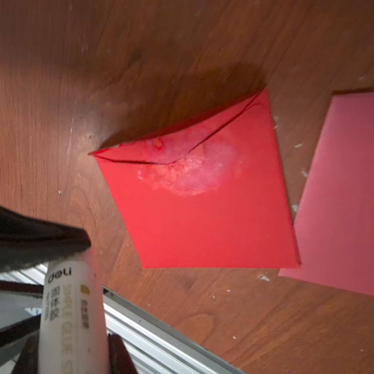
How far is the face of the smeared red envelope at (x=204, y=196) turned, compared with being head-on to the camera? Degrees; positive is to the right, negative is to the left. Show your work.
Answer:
Normal (right, down, forward): (-0.14, 0.47, -0.87)
Result: -6
